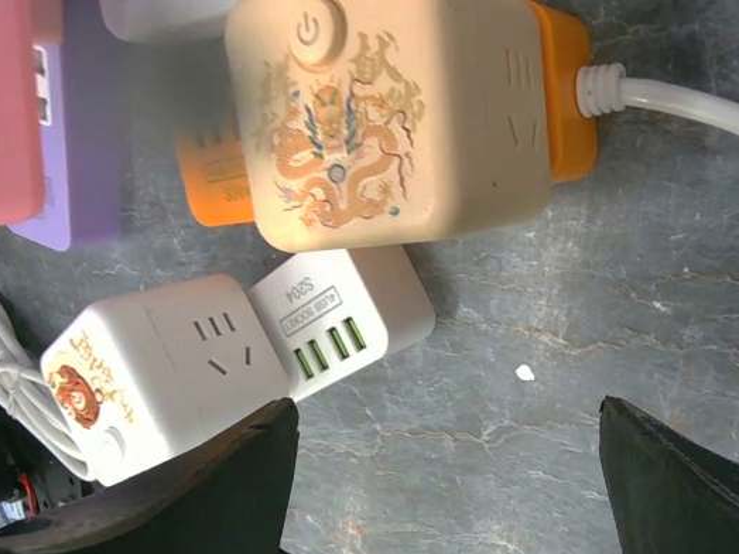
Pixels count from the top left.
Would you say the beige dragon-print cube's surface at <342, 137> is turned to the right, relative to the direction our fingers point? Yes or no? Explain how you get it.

Normal (right, down, forward): x=-0.58, y=0.15, z=-0.80
Fingers: x=0.09, y=-0.70, z=0.70
Result: no

